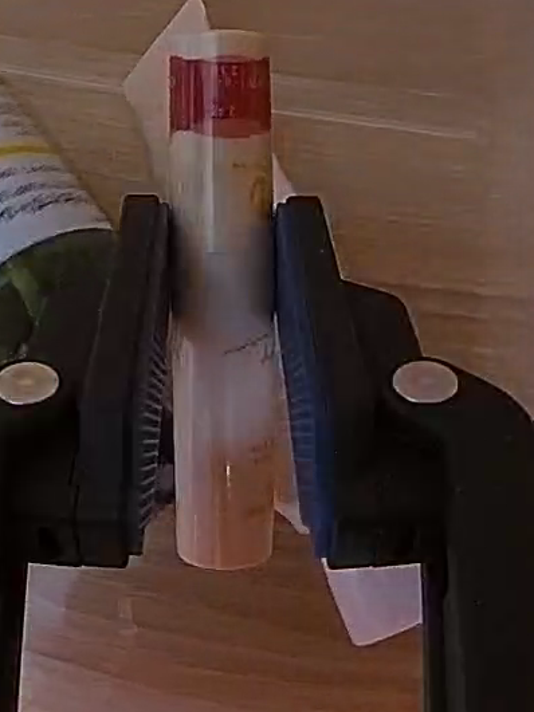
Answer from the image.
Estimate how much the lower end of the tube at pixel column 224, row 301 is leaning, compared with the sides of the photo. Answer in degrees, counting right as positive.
1

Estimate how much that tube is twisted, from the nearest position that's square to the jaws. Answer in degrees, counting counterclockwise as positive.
1

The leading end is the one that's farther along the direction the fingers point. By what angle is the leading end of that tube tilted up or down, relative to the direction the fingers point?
Up by 52°.

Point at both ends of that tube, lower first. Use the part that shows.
column 230, row 570 and column 218, row 29

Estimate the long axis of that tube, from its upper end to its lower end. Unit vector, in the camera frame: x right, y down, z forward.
x=0.03, y=1.00, z=0.01

